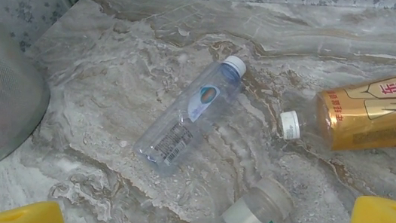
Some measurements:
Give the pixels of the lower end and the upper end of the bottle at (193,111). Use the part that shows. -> (146,163) and (240,59)
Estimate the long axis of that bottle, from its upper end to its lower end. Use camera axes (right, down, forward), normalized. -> [-0.59, 0.66, -0.47]
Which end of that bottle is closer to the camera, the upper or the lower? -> lower
